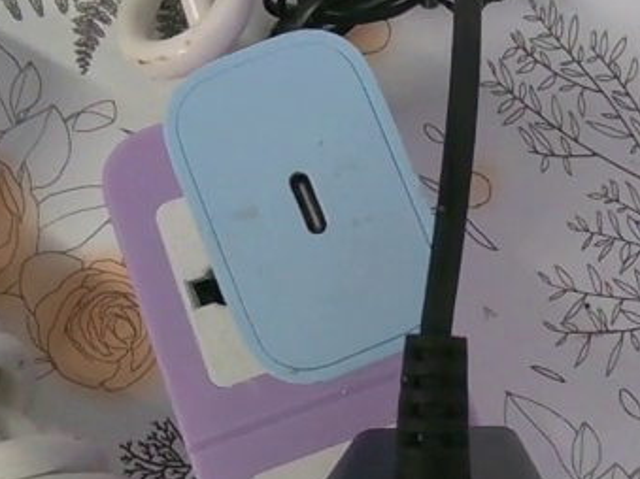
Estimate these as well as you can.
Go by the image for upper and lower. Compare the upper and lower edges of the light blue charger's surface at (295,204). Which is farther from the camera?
upper
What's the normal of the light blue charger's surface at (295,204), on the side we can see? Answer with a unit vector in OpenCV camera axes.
x=-0.07, y=-0.14, z=-0.99
